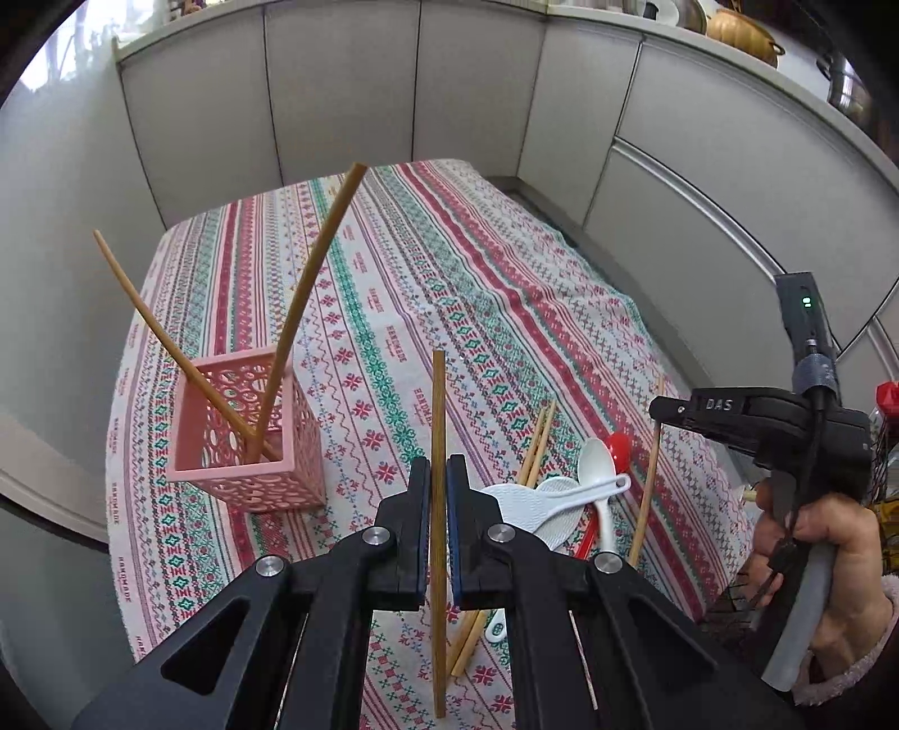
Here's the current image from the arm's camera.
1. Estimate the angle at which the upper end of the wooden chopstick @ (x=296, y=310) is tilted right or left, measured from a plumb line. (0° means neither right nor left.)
38° right.
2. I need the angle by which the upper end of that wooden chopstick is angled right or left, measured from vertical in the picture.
20° right.
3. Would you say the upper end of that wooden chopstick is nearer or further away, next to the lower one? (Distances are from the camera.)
Nearer.
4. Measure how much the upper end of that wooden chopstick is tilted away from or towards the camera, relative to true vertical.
16° away.
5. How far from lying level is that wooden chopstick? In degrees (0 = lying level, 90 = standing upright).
50°.
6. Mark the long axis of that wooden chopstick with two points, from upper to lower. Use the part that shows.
(x=361, y=163) and (x=253, y=464)
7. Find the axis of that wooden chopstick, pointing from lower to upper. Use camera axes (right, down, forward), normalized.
[0.46, -0.84, -0.29]
